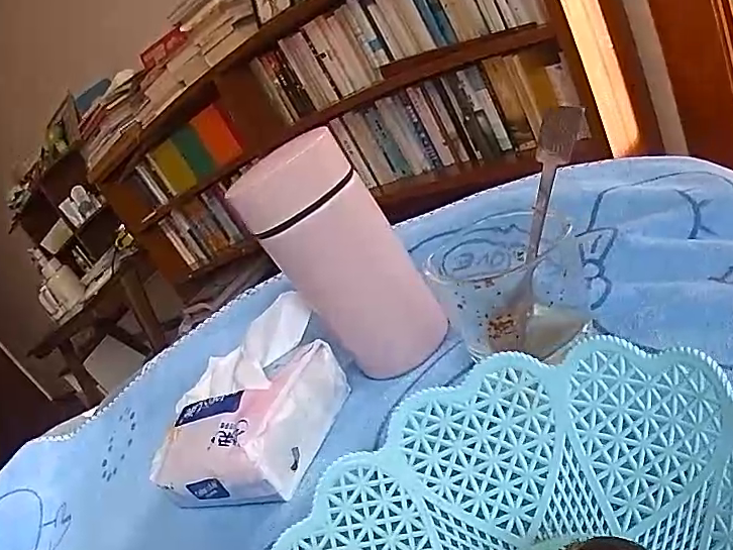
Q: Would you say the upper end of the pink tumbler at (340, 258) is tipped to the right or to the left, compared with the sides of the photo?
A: Left
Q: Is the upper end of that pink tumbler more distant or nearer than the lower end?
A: Nearer
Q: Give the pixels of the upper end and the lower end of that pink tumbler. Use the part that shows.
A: (266, 155) and (416, 365)
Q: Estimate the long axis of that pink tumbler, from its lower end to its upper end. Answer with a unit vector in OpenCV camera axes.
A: x=-0.52, y=-0.75, z=-0.42
